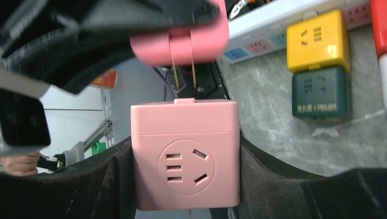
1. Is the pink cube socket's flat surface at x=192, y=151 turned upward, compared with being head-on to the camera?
no
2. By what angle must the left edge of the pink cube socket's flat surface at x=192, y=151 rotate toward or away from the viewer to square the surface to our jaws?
0 degrees
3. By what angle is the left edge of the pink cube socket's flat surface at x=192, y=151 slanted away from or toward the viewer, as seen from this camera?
1 degree away
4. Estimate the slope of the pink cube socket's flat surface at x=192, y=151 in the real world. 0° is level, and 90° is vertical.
45 degrees
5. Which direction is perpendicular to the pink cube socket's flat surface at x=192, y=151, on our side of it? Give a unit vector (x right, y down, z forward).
[-0.02, 0.09, -1.00]
